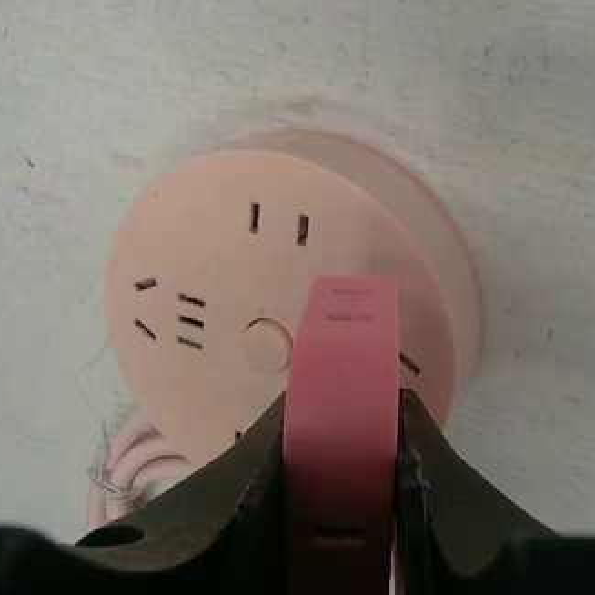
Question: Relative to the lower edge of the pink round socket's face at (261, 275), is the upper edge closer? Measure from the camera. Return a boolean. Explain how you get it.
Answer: Normal (right, down, forward): [-0.42, 0.34, -0.84]
Result: true

